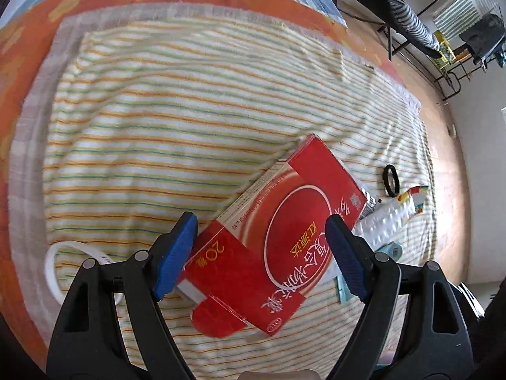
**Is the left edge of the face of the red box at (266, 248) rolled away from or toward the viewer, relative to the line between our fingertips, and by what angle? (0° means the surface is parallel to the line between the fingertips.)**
19 degrees toward

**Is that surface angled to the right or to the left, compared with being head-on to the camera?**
Right

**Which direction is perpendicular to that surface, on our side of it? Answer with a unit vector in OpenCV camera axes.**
x=0.31, y=-0.18, z=-0.93

